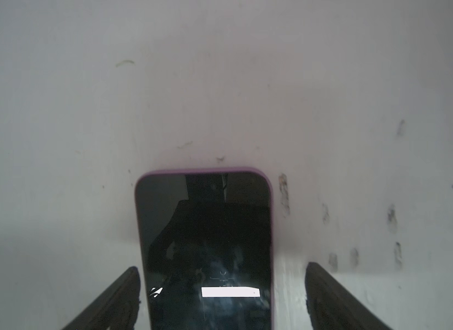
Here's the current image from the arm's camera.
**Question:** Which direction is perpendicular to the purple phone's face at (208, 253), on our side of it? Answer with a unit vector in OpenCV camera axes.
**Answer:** (-0.04, 0.10, -0.99)

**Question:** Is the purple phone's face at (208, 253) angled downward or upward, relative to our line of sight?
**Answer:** Down.

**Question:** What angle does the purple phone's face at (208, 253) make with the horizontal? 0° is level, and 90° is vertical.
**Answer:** 1°.

